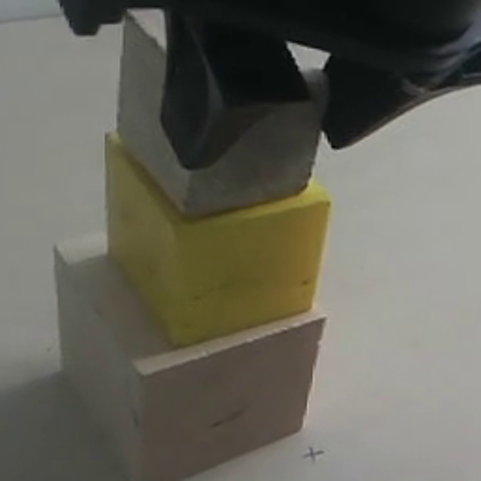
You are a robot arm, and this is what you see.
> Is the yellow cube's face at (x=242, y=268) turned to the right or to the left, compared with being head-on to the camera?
To the right
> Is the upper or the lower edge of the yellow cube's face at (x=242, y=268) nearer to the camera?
The upper edge
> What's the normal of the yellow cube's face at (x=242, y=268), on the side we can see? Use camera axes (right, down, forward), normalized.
x=0.42, y=0.62, z=-0.67
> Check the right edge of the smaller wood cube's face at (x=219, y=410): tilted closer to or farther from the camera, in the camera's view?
Farther from the camera
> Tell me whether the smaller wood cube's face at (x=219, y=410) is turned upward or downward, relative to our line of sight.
Downward
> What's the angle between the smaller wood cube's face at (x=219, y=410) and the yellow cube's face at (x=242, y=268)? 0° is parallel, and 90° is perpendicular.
3 deg
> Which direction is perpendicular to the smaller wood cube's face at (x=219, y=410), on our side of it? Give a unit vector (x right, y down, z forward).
x=0.46, y=0.61, z=-0.64
